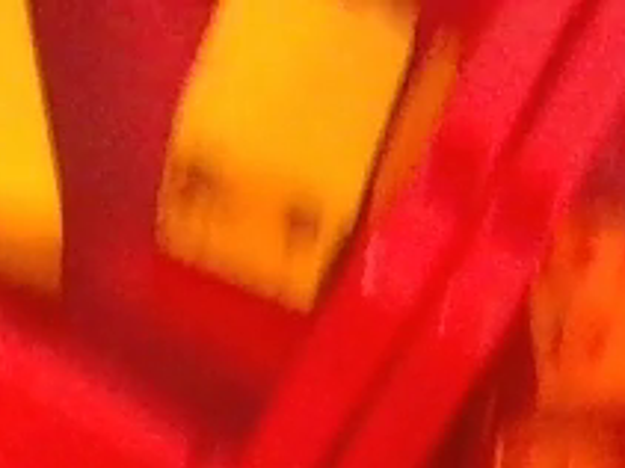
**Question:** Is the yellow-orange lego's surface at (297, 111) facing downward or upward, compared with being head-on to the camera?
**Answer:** Up.

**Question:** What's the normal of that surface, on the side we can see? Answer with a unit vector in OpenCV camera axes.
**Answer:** (0.21, -0.46, -0.86)

